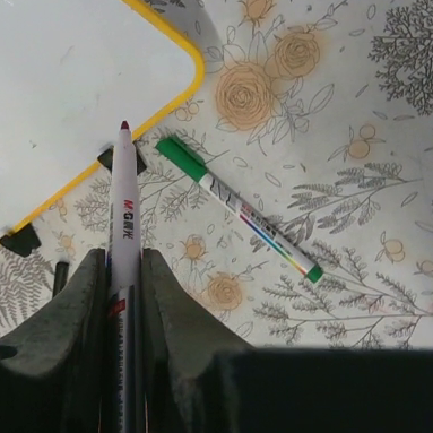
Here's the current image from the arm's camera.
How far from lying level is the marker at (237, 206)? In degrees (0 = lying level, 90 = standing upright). 0°
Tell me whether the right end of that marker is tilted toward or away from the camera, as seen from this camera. toward
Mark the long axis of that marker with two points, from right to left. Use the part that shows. (319, 279) and (161, 139)
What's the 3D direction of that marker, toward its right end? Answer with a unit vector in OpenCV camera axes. [0.72, 0.67, -0.18]
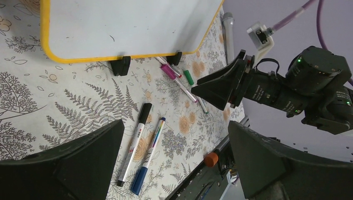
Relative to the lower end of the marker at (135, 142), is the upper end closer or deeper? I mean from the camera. deeper
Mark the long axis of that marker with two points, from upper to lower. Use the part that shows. (148, 102) and (120, 186)
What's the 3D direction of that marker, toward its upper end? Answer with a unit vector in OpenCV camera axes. [0.21, -0.83, 0.52]
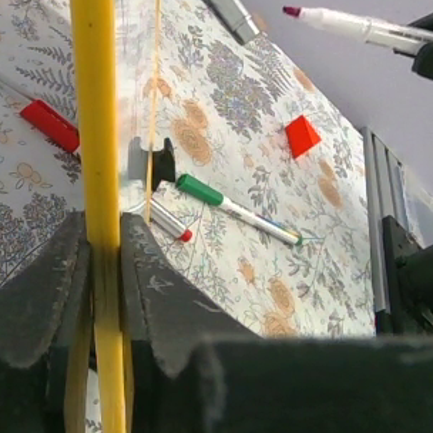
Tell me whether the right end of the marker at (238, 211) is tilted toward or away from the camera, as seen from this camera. away
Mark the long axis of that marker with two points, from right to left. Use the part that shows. (301, 244) and (177, 179)
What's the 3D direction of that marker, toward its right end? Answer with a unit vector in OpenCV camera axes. [0.65, 0.33, 0.68]
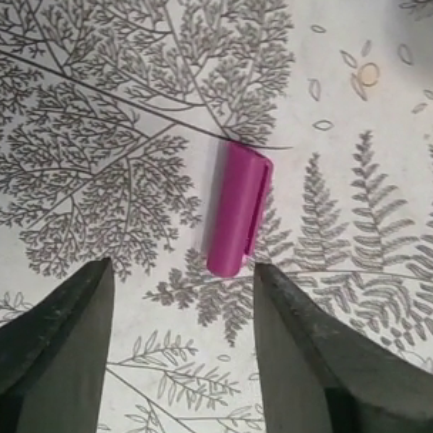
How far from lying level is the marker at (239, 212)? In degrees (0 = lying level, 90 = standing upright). 1°
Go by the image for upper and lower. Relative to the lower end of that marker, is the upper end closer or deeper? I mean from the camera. closer
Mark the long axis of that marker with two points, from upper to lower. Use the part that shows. (253, 146) and (225, 277)
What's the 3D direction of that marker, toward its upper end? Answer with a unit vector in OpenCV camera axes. [0.19, -0.93, -0.32]
